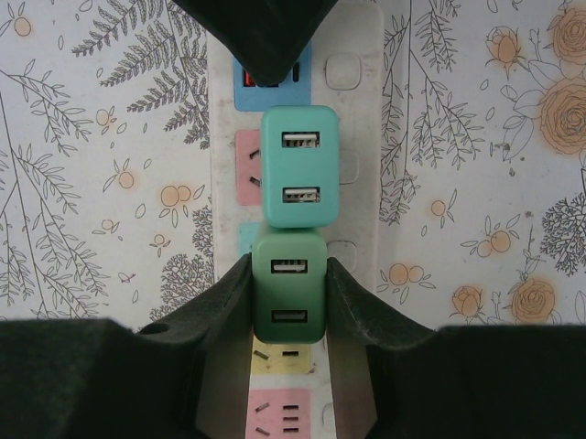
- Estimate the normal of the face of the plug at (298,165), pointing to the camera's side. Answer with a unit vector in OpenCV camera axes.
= [0.09, 0.12, -0.99]
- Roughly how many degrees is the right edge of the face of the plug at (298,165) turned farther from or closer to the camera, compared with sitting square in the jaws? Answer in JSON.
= {"direction": "farther", "degrees": 6}
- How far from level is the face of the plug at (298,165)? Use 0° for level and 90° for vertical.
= 3 deg
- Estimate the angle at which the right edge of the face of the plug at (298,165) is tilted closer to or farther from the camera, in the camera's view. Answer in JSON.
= {"direction": "farther", "degrees": 6}
